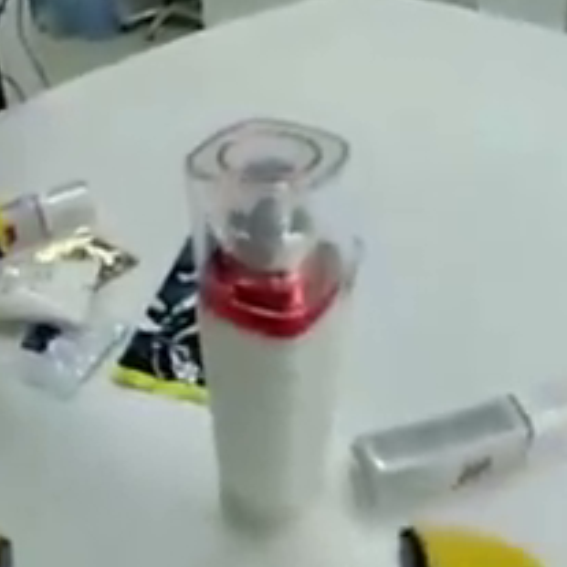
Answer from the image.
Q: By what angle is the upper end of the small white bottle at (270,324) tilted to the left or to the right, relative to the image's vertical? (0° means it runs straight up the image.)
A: 2 degrees to the left
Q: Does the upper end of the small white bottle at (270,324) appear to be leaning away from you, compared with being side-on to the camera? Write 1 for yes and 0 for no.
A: 0
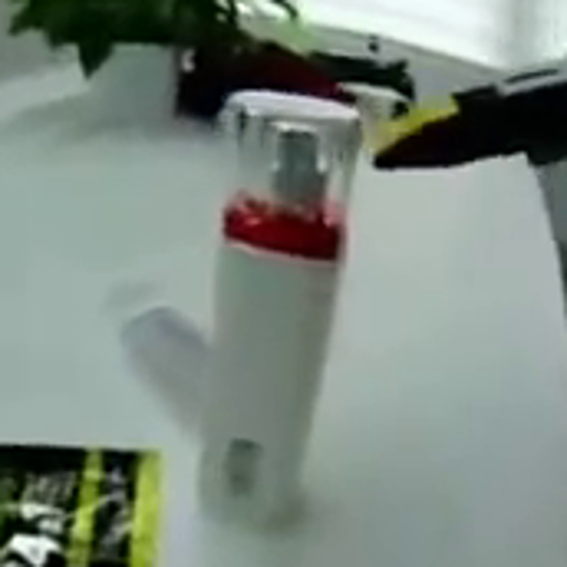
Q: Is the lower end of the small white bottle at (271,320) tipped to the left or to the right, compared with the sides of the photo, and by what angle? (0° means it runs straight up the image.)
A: 8 degrees to the left
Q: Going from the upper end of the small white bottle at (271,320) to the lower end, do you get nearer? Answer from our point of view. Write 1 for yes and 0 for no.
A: 0
